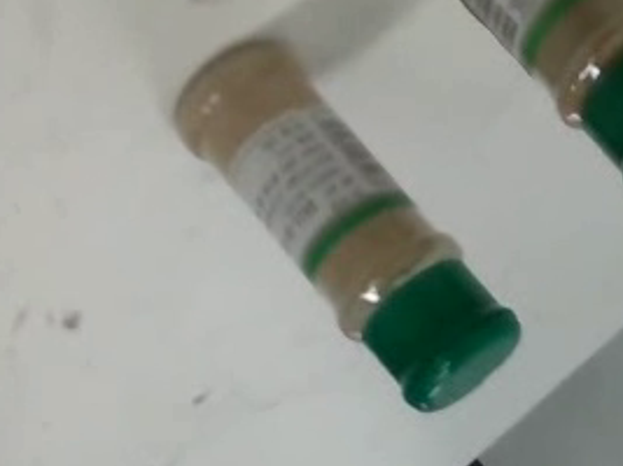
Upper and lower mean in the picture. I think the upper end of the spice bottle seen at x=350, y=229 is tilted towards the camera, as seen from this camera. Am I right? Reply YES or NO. NO
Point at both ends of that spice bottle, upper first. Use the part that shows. x=205, y=65 and x=483, y=379
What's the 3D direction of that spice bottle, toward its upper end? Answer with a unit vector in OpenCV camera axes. (-0.58, -0.69, 0.42)
